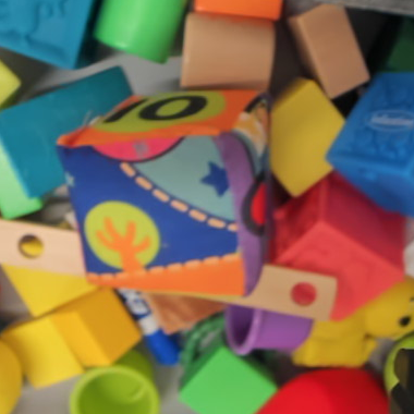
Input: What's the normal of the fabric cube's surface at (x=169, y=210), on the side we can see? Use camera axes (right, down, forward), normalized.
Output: x=-0.16, y=0.35, z=-0.92
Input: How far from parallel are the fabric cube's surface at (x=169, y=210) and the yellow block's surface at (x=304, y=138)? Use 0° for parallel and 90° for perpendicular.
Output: 8°
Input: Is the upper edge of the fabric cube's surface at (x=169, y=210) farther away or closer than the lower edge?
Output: closer
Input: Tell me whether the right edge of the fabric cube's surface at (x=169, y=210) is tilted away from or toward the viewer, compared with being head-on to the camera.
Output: toward
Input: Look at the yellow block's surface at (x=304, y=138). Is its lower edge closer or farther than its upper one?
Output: farther
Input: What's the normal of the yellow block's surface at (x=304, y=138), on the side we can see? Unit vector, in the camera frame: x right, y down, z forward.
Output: x=-0.05, y=0.29, z=-0.96
